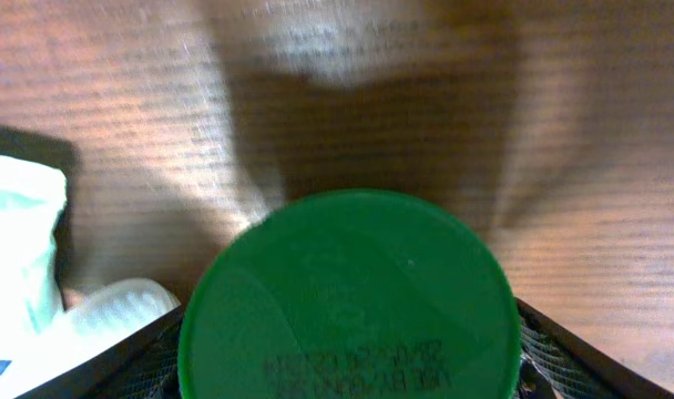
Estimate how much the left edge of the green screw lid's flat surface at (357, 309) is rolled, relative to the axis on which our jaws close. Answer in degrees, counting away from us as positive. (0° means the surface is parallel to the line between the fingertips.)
2
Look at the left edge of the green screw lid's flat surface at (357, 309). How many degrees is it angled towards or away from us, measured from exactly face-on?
1 degree away
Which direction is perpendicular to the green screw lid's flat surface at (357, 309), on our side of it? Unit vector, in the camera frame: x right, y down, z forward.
x=-0.07, y=-0.33, z=-0.94
